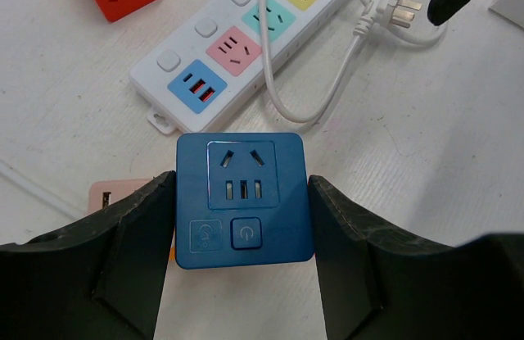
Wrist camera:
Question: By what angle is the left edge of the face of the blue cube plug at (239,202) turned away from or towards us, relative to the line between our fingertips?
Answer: towards by 7°

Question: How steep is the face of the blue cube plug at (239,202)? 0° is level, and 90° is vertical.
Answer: 7°

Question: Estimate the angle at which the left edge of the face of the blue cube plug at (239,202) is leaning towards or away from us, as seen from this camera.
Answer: towards by 4°

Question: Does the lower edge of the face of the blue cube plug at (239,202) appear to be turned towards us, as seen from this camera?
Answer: yep

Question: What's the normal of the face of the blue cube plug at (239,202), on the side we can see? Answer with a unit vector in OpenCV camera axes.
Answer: [0.13, -0.28, -0.95]

